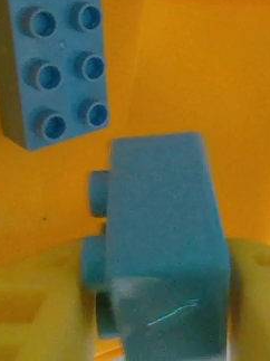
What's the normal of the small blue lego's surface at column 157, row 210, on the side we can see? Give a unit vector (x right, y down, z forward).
(-0.07, -0.72, -0.69)
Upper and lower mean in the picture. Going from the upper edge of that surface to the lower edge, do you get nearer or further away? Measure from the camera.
Nearer
